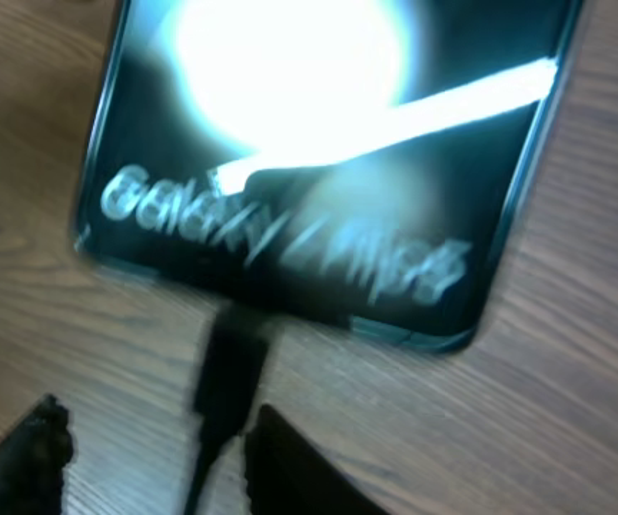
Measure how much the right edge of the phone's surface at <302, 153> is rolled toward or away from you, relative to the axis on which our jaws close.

Toward me by 12°

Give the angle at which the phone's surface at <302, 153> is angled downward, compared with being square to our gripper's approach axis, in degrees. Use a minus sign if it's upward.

-24

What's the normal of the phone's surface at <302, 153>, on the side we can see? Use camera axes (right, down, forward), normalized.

[0.08, 0.02, -1.00]

